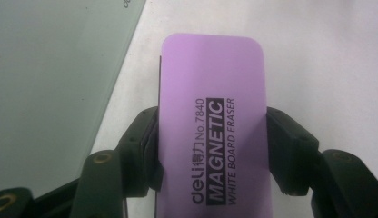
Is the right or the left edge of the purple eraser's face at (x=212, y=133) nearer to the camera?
the left edge
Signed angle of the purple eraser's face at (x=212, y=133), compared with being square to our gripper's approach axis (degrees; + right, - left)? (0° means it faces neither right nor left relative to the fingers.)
8
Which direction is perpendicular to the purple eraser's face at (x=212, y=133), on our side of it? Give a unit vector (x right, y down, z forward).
(0.11, -0.18, -0.98)
